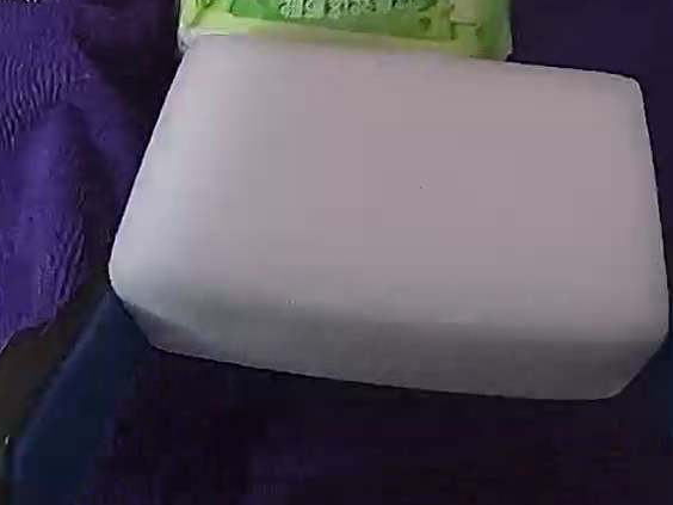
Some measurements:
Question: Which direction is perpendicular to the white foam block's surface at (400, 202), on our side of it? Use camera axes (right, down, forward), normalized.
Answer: x=-0.03, y=-0.45, z=-0.89

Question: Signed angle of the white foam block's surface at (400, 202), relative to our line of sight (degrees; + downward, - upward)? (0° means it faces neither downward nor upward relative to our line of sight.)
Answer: -31

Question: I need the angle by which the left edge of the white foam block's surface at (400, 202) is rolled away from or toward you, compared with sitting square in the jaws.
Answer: Toward me by 1 degree

